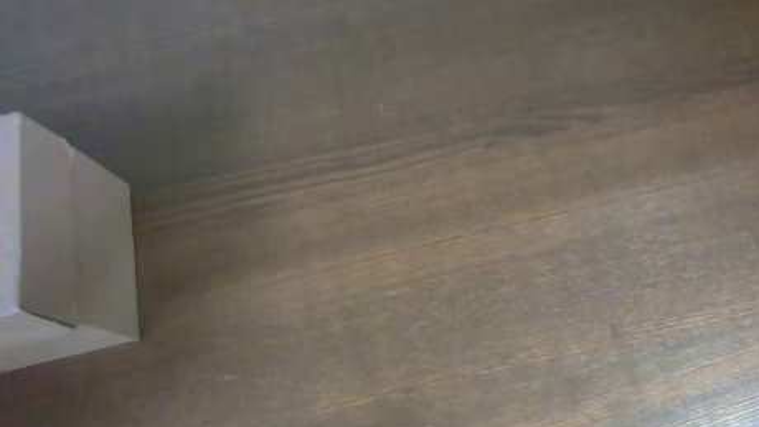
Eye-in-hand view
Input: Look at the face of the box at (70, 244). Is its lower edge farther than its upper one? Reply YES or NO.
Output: NO
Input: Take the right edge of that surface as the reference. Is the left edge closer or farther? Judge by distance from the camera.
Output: closer
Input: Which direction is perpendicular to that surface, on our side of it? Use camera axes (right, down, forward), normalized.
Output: x=0.97, y=-0.23, z=-0.11
